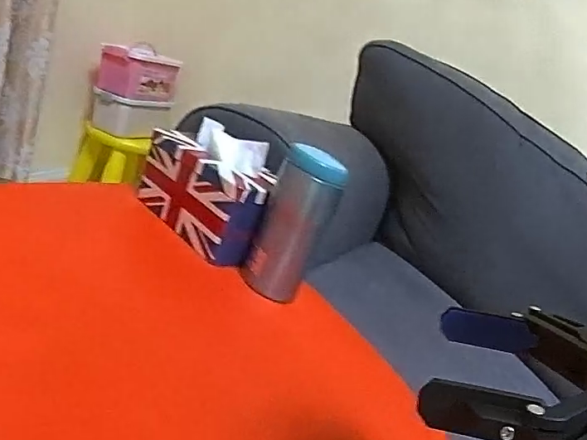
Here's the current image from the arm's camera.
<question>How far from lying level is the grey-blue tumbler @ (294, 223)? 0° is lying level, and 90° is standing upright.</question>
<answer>89 degrees.</answer>
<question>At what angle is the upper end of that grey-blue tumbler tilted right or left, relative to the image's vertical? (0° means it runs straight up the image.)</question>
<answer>22 degrees right.</answer>
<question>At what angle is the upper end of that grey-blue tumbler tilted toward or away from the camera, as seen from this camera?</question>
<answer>16 degrees toward.</answer>
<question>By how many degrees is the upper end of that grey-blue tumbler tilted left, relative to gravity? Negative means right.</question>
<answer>1</answer>
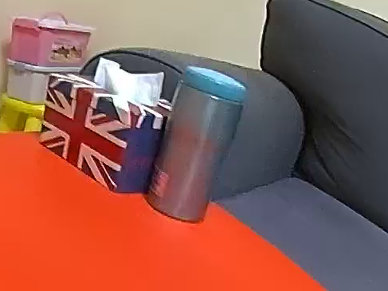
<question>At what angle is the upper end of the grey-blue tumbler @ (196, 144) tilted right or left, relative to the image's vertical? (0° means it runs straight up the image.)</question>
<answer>18 degrees right.</answer>
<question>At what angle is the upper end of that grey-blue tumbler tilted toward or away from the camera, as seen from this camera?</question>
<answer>14 degrees toward.</answer>
